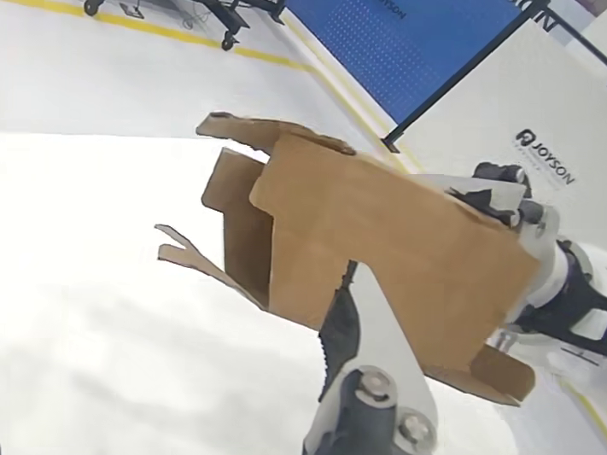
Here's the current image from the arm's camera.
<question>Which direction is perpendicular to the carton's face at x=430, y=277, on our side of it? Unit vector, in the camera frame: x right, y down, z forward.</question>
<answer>x=0.42, y=0.27, z=-0.87</answer>
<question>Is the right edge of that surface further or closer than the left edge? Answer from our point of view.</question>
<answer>further</answer>
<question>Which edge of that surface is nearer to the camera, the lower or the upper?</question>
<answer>the upper edge</answer>
